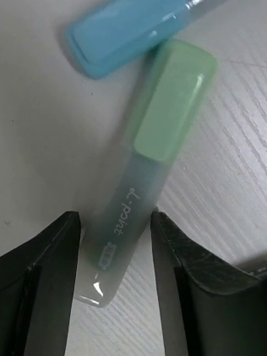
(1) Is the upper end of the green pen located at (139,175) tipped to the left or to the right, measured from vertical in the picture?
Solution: right
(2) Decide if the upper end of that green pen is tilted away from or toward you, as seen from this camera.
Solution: toward
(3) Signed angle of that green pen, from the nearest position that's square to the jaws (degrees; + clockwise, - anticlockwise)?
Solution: 27
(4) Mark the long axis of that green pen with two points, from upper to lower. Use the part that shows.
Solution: (194,46) and (84,302)
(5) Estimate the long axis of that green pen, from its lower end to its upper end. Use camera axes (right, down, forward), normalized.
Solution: [0.38, -0.89, -0.24]
